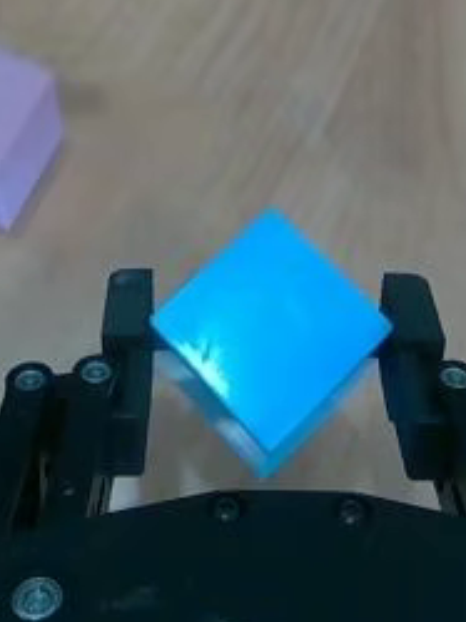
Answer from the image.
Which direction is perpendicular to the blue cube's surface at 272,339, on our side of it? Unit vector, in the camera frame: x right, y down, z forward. x=-0.01, y=-0.27, z=-0.96
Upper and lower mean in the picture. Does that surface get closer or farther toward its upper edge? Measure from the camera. farther
